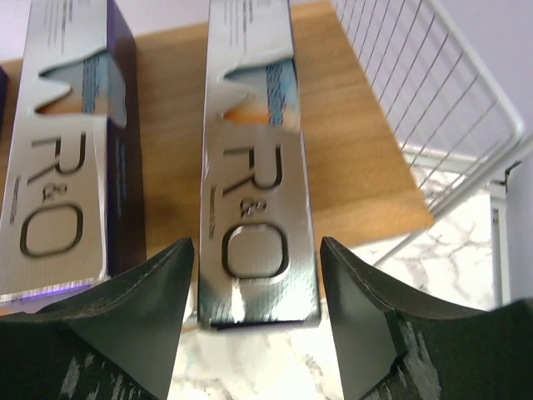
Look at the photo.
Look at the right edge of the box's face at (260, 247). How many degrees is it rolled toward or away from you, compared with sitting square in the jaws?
1 degree toward
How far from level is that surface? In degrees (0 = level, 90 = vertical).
9 degrees
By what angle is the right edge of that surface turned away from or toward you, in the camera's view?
2 degrees toward
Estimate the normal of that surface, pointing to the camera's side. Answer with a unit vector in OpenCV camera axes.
x=-0.02, y=-0.27, z=-0.96
